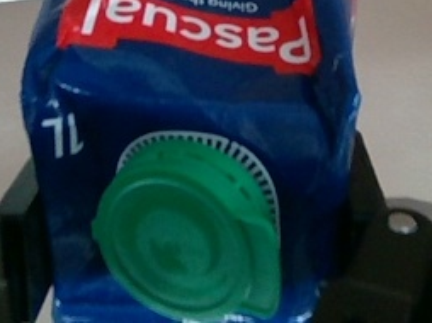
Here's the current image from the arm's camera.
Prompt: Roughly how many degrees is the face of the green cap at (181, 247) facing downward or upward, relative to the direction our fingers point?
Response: Downward by 7 degrees

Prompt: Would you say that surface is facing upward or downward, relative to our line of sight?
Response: Downward

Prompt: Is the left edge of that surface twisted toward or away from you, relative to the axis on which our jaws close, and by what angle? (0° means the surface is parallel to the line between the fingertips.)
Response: Away from me by 10 degrees

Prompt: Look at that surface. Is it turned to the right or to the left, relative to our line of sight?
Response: To the left

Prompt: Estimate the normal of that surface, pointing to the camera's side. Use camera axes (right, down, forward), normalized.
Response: [-0.20, 0.55, -0.81]

